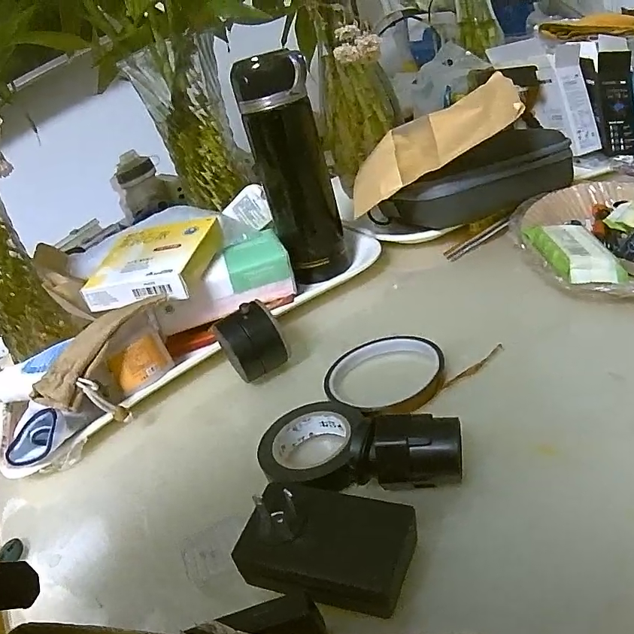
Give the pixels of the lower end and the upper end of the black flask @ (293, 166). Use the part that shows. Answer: (324, 281) and (264, 53)
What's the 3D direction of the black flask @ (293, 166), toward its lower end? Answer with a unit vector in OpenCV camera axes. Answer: (0.24, 0.85, 0.46)
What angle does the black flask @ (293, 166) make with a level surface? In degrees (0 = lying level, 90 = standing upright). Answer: 87 degrees
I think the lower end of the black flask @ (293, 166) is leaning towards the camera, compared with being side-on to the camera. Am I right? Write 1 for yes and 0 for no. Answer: 0
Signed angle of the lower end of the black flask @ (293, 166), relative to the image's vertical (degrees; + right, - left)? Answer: 15
